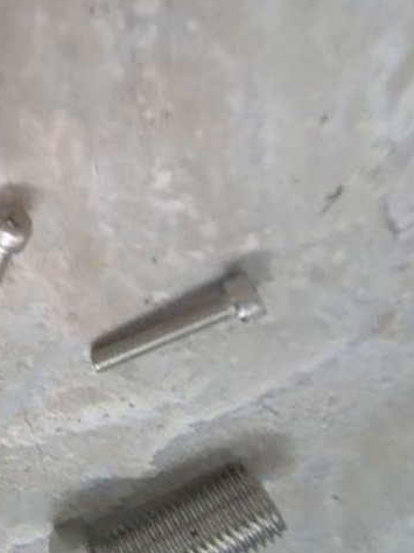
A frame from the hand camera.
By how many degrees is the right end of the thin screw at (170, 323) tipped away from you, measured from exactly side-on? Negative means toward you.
-5
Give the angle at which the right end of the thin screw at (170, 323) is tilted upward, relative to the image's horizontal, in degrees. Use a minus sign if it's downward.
23
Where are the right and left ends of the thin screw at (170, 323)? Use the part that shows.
(256, 286) and (89, 358)
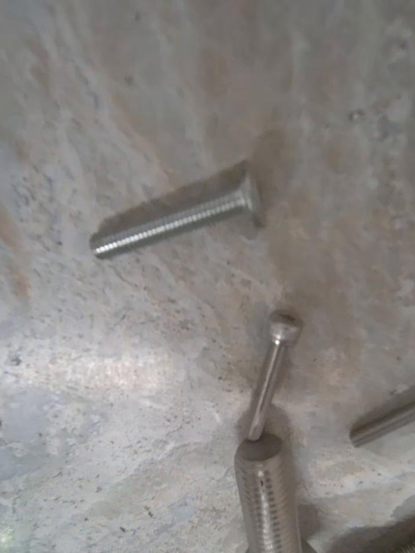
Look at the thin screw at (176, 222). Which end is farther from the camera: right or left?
Left
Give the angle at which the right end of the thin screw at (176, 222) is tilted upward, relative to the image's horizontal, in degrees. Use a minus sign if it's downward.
20
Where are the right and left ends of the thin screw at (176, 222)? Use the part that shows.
(258, 193) and (92, 252)
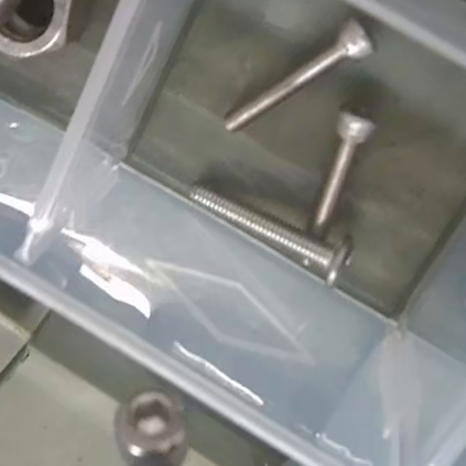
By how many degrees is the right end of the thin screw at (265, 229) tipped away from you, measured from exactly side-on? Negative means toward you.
0
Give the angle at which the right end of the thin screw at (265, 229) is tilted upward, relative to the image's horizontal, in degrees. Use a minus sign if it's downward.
-26
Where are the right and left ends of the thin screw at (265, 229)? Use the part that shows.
(344, 268) and (189, 191)
